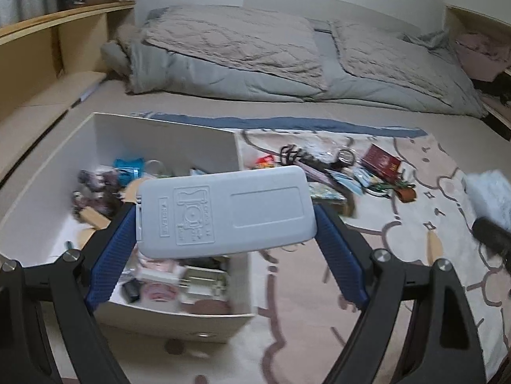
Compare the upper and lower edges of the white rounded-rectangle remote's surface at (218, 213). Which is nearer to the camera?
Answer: The lower edge.
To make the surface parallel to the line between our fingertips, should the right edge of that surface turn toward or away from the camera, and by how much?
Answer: 0°.
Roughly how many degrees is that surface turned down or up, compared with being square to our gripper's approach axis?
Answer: 42° up.
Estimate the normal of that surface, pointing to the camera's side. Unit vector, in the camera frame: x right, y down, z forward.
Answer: (0.13, -0.25, -0.96)
